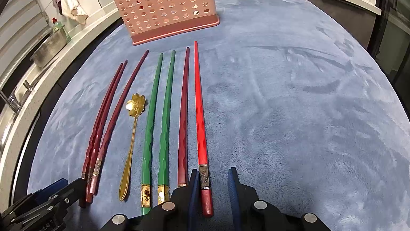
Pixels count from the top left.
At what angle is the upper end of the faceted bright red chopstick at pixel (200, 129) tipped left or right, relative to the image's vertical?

4 degrees left

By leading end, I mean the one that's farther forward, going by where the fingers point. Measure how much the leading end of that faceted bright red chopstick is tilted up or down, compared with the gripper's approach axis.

43 degrees up

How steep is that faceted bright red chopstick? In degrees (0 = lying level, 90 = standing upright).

1 degree

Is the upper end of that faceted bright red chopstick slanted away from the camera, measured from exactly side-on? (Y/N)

Y

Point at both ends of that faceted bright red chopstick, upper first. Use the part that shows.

(195, 41) and (208, 217)

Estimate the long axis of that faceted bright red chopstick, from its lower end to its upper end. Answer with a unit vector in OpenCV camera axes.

x=-0.07, y=-0.78, z=0.62

